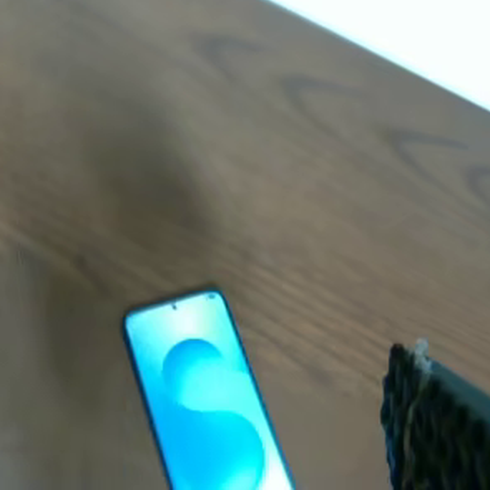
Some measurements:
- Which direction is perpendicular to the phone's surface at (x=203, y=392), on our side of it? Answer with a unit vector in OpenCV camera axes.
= x=0.38, y=-0.36, z=-0.85
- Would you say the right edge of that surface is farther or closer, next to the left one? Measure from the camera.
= farther
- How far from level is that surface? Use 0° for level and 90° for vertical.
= 1°
